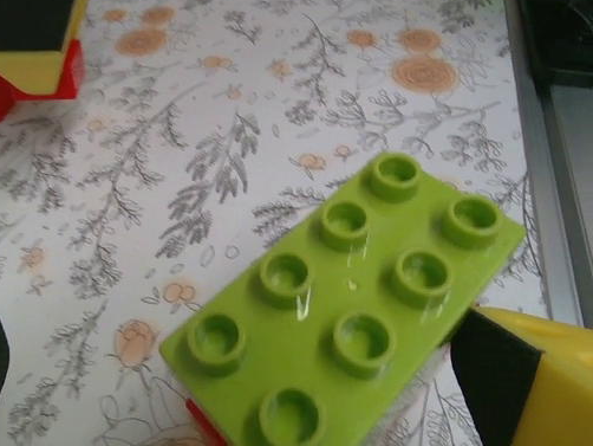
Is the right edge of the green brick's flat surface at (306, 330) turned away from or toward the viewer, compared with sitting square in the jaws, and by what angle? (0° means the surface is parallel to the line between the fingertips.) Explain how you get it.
Normal (right, down, forward): (0.08, -0.56, -0.82)
Line between the fingertips: (0.99, -0.03, 0.15)
Result: Toward the viewer by 2°.
